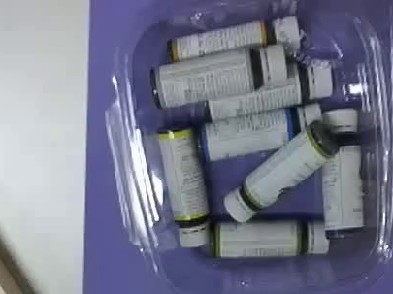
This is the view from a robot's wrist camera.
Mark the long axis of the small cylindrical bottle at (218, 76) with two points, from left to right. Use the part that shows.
(152, 91) and (286, 60)
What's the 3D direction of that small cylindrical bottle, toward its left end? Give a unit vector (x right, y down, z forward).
[-0.97, 0.21, -0.09]
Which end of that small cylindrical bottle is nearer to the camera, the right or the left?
the left end
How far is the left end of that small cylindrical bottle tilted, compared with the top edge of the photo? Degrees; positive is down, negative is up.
13
